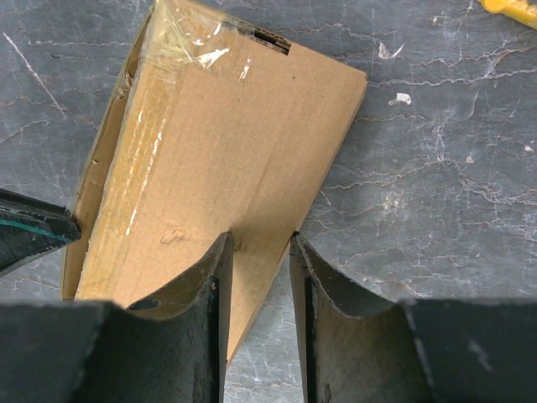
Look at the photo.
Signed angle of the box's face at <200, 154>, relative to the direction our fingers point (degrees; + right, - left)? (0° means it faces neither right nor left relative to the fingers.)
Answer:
-13
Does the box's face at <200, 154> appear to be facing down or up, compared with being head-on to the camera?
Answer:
down
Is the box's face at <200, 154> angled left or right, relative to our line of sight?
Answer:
left
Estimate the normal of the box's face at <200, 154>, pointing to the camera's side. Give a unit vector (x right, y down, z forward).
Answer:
(-0.17, 0.28, -0.95)
